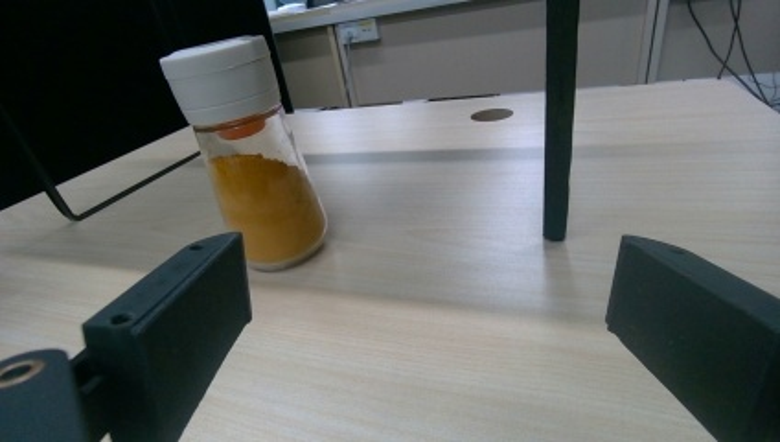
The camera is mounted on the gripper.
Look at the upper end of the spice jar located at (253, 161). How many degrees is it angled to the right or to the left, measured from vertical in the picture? To the left by 22°.
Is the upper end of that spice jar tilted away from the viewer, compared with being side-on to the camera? No.
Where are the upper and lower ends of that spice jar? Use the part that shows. (205, 45) and (294, 264)
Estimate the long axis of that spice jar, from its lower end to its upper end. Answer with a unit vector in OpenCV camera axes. [-0.21, -0.85, -0.49]
